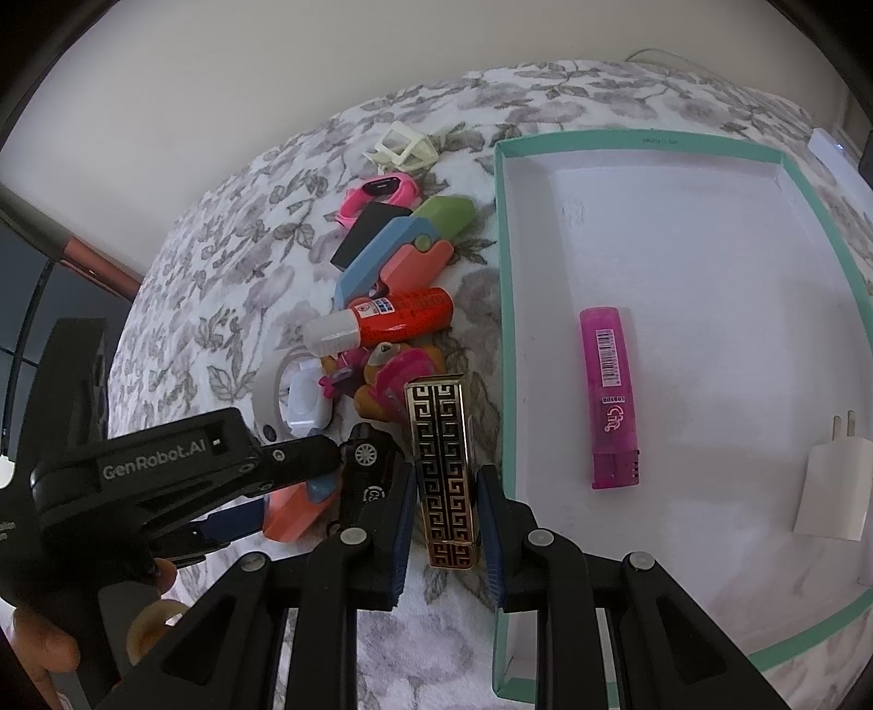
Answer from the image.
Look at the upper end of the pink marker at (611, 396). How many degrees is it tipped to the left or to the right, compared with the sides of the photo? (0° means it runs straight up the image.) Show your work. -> Ends: upper (596, 307); lower (618, 487)
Result: 7 degrees left.
